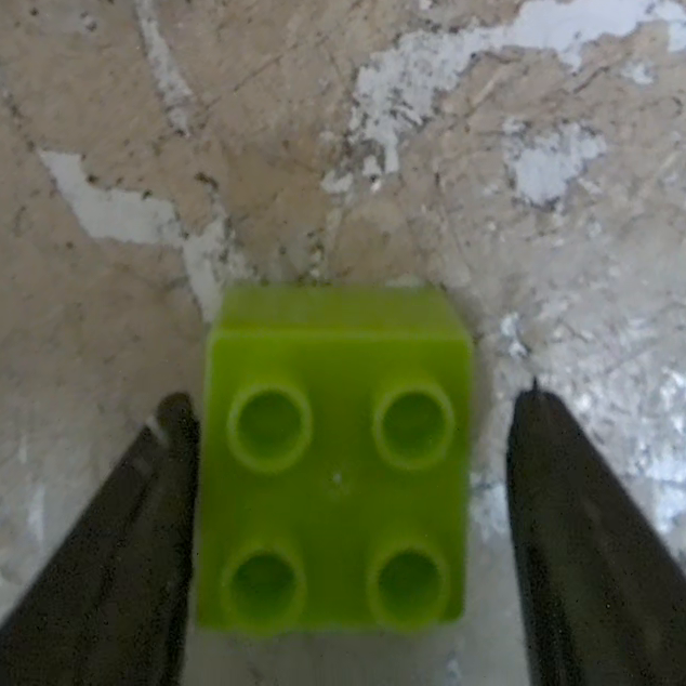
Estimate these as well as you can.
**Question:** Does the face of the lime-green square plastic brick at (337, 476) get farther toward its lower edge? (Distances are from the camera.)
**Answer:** Yep

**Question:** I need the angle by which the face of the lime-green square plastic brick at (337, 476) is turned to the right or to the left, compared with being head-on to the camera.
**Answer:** Right by 2°

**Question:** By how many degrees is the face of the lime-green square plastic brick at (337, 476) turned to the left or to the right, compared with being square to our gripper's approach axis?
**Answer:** Right by 4°

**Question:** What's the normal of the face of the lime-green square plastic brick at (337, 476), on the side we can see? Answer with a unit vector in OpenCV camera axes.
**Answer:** (0.03, 0.29, -0.96)

